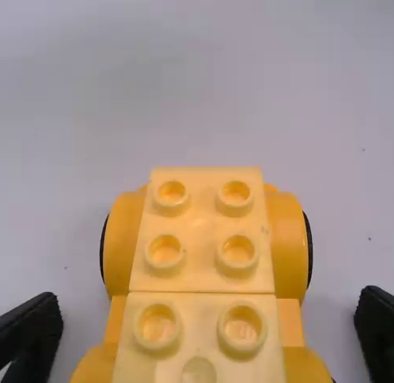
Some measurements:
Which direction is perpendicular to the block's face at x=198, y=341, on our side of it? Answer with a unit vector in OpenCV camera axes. (-0.07, -0.67, -0.74)
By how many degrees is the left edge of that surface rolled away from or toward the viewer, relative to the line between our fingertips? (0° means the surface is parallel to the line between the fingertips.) 2° away
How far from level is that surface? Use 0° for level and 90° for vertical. 4°
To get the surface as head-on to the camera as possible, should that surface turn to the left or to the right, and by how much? Turn it 4° right
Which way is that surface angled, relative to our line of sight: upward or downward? Up
